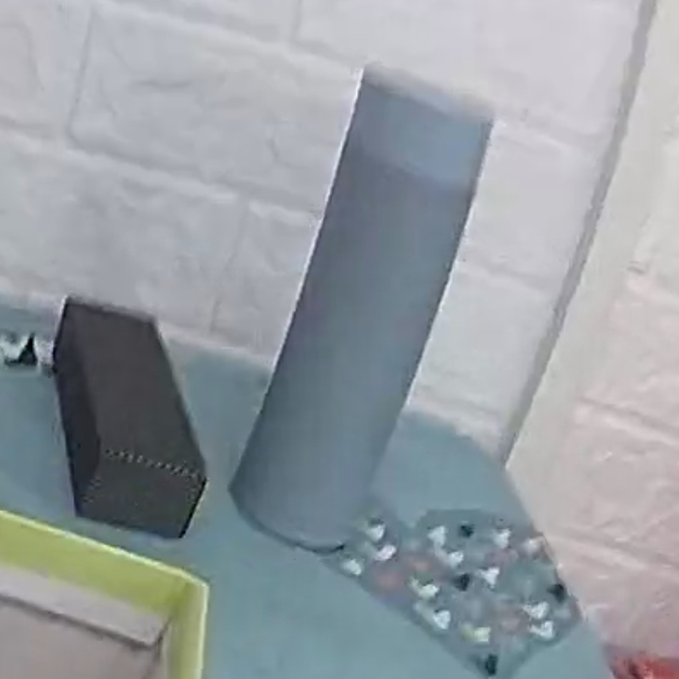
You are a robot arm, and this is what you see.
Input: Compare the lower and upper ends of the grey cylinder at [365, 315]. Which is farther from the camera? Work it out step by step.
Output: Ends: lower [281, 537]; upper [431, 87]
Axis, upper to lower (right, down, forward): [-0.34, 0.89, 0.30]
Result: The lower end.
